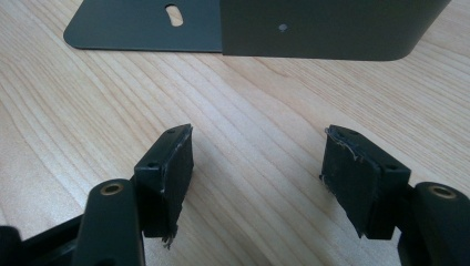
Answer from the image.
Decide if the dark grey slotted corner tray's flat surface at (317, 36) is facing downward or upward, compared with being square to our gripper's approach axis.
down
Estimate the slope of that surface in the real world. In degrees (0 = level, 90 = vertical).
88 degrees
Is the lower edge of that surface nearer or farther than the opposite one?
farther
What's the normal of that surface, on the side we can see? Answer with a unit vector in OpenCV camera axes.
x=-0.04, y=0.86, z=-0.51
